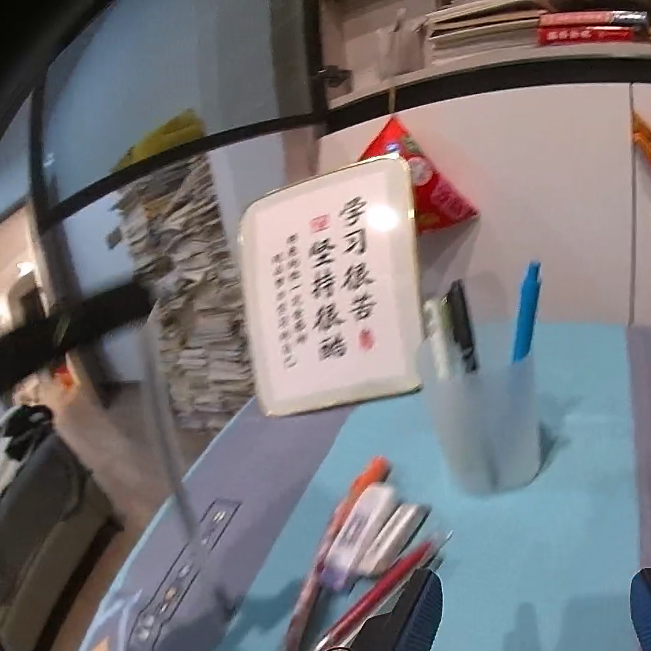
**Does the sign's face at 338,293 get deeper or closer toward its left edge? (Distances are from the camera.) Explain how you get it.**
Normal (right, down, forward): [-0.41, -0.02, -0.91]
Result: deeper

